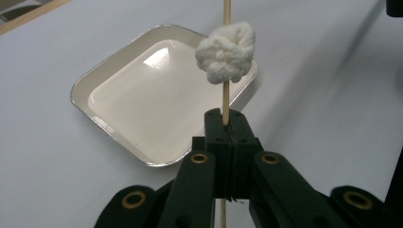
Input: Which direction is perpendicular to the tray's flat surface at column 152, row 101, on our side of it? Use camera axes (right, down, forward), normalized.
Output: x=-0.08, y=-0.57, z=-0.82
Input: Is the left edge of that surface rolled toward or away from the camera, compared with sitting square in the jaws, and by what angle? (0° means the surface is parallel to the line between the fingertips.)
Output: 5 deg away
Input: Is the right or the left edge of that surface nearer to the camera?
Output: Right
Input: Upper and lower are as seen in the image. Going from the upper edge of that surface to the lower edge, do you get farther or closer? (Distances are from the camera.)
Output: Closer
